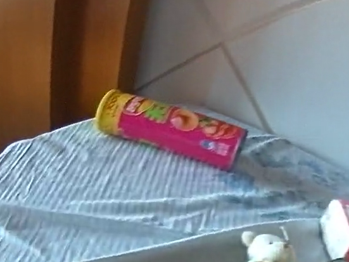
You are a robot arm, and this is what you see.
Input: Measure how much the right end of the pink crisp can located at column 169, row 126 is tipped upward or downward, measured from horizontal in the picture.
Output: downward by 18°
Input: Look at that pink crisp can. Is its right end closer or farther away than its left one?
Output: closer
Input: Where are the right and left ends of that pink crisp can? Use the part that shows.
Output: column 239, row 151 and column 98, row 106
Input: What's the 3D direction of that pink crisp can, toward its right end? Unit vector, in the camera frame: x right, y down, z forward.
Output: [0.91, 0.33, -0.24]
